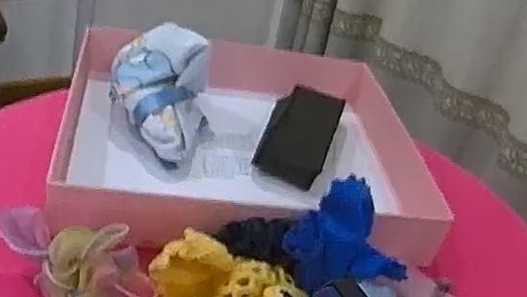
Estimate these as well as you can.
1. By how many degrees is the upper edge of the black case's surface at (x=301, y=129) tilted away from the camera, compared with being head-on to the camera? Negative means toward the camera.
49
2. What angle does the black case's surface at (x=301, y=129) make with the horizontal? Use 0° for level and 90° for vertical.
14 degrees
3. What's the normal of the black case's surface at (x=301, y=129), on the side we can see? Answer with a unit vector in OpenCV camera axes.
x=0.05, y=-0.73, z=-0.68
